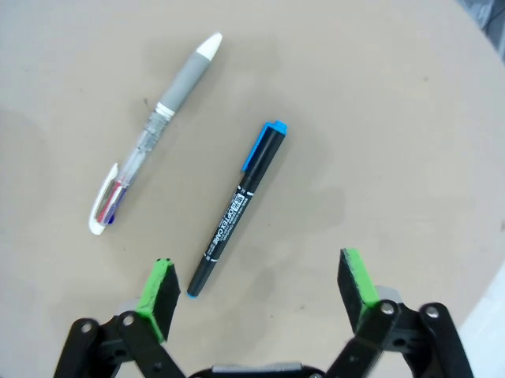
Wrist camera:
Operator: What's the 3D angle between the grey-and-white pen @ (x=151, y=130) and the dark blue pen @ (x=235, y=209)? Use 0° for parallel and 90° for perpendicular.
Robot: 11°
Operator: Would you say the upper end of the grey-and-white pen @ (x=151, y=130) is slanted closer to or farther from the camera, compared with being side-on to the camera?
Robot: closer
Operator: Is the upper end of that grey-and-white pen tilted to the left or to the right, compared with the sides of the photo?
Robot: right
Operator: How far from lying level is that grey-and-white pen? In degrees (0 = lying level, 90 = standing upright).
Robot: 1°
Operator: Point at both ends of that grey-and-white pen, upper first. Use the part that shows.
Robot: (x=222, y=35) and (x=92, y=232)
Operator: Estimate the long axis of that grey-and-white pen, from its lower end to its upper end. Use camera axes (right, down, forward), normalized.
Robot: (0.60, -0.78, -0.15)
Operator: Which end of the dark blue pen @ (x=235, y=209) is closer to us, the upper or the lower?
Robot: upper
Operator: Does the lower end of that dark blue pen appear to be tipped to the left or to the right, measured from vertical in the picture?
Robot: left
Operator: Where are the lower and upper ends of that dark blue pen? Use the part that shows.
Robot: (x=192, y=297) and (x=279, y=121)
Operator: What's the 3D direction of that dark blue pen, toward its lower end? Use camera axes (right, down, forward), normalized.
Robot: (-0.44, 0.88, 0.21)
